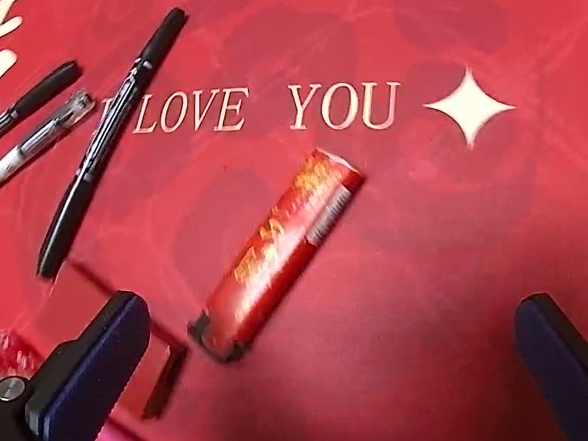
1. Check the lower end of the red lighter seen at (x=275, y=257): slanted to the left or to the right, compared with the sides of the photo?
to the left
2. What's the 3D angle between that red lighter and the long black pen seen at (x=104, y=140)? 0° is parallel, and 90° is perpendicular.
11°
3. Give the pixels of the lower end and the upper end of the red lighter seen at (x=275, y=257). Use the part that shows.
(x=207, y=354) and (x=343, y=158)
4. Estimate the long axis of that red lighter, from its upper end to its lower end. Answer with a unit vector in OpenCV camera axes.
x=-0.57, y=0.82, z=0.00
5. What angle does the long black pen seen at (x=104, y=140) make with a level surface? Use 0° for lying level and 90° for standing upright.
0°
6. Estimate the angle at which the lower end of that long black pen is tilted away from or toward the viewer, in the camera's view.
2° toward the viewer
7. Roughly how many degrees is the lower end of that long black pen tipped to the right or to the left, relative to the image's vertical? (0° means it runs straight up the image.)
27° to the left
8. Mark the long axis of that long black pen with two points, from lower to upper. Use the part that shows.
(x=43, y=279) and (x=181, y=8)
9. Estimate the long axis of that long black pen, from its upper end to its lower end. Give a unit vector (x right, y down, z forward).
x=-0.42, y=0.90, z=-0.07
